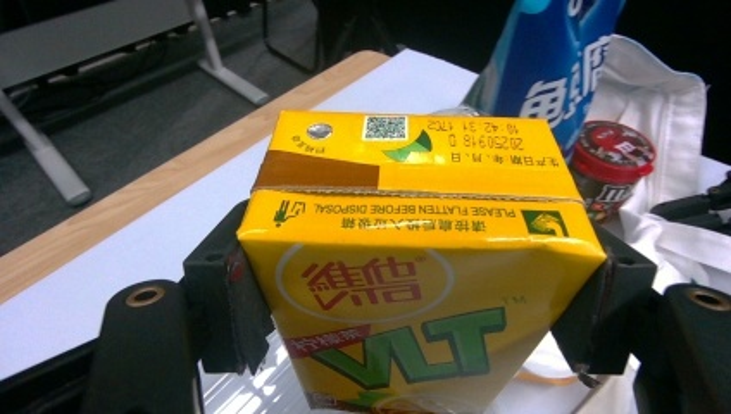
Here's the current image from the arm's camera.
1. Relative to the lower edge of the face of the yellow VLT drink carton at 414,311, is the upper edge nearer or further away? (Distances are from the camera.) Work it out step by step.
Normal (right, down, forward): (-0.05, 0.66, -0.75)
Result: Nearer
